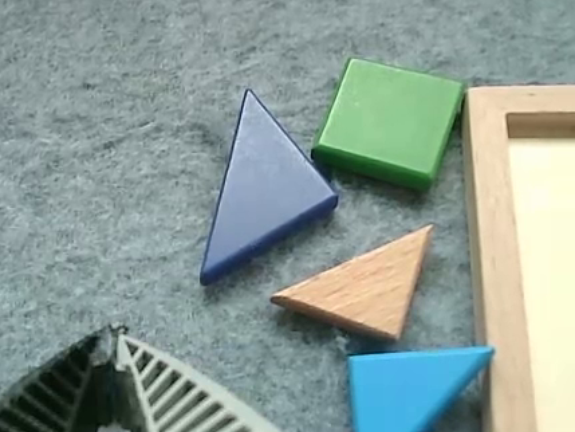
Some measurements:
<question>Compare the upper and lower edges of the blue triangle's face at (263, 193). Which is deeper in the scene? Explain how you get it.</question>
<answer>Normal (right, down, forward): x=0.02, y=-0.42, z=-0.91
Result: The upper edge.</answer>
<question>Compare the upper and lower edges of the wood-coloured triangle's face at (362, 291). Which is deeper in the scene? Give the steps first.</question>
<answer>Normal (right, down, forward): x=0.02, y=-0.42, z=-0.91
Result: The upper edge.</answer>
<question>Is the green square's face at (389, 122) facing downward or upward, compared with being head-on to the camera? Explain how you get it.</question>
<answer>Normal (right, down, forward): x=0.02, y=-0.41, z=-0.91
Result: Upward.</answer>
